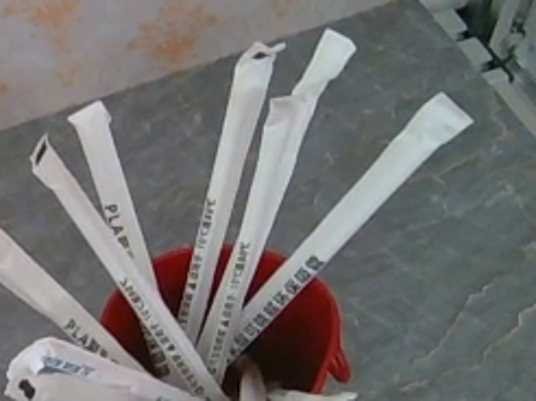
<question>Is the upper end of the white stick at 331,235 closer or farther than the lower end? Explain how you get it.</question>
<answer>Ends: upper 455,101; lower 221,354
Axis, lower to upper (right, down, forward): [0.52, -0.71, -0.47]
Result: Closer</answer>
